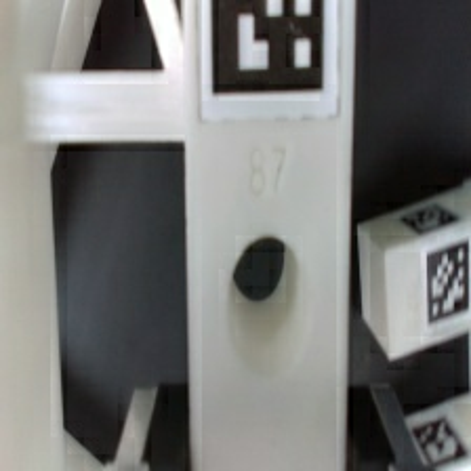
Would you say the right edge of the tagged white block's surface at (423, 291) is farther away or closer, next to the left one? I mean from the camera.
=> farther away
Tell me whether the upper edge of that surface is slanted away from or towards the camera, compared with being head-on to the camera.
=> towards the camera
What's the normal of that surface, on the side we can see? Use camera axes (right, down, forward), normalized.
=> x=0.07, y=0.21, z=-0.98
